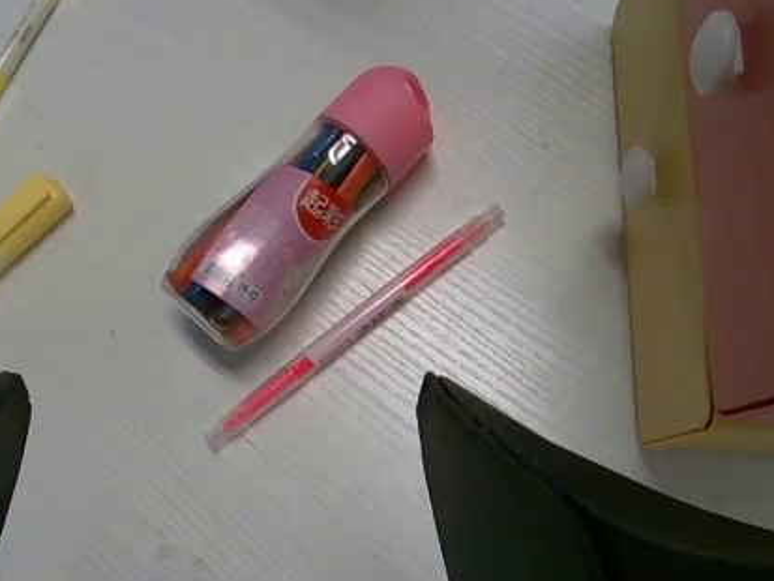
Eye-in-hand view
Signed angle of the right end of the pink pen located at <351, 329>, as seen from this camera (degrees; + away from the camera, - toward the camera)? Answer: 7
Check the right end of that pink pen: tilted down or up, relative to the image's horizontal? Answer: up
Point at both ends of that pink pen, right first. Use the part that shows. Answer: <500, 209> and <207, 443>
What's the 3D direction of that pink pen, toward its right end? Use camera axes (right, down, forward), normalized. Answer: x=0.76, y=-0.62, z=0.19
